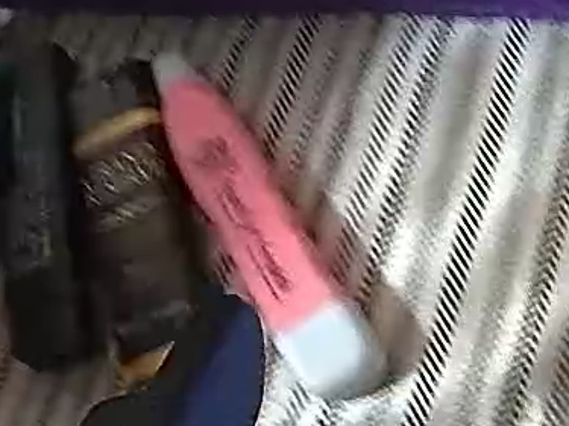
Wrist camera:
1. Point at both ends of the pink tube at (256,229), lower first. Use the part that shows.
(356,399) and (164,55)
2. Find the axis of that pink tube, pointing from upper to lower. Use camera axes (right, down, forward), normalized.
x=0.43, y=0.73, z=-0.54
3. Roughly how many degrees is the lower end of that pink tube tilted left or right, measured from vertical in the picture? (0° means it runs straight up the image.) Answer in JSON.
{"direction": "right", "degrees": 29}
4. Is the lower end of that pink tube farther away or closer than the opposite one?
closer
